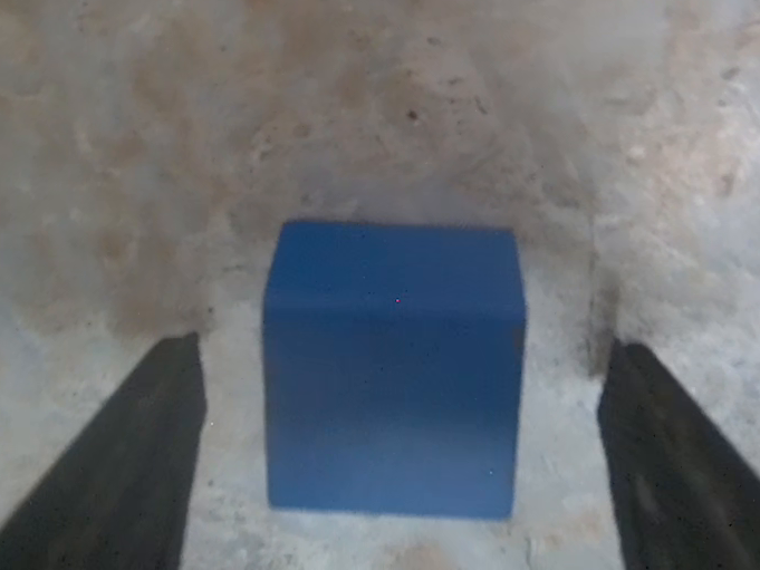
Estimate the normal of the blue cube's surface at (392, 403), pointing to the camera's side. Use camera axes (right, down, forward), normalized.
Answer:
x=-0.04, y=0.58, z=-0.81
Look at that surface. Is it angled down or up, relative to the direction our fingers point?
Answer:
Up
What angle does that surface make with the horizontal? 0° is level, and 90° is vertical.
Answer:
4°
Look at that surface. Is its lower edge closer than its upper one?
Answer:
No
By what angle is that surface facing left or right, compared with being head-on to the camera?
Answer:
Left by 2°
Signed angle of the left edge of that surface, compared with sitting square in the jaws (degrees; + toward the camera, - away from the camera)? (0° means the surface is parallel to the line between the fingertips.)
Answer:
-2
